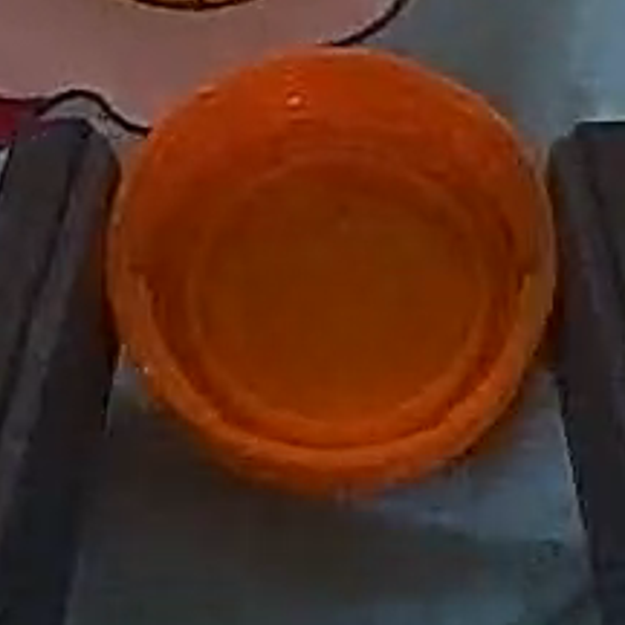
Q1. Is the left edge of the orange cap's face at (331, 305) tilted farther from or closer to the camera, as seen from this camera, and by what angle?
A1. 1 degree farther from the camera

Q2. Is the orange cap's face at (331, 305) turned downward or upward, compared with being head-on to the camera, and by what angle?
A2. 4 degrees downward

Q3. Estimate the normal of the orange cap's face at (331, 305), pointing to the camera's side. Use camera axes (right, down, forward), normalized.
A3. (-0.03, 0.07, -1.00)

